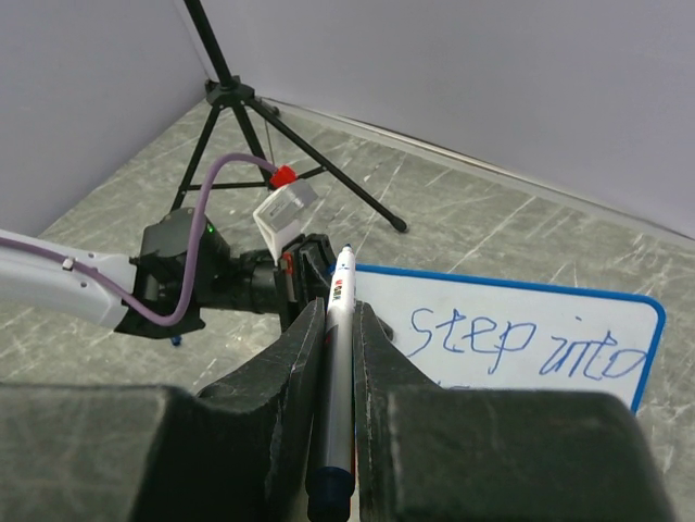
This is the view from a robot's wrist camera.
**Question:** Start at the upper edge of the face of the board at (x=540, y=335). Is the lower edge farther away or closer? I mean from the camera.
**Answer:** Farther away.

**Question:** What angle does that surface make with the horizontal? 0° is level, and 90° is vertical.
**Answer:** 51 degrees.

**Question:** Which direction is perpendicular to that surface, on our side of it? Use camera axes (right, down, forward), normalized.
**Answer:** (-0.27, 0.30, -0.92)

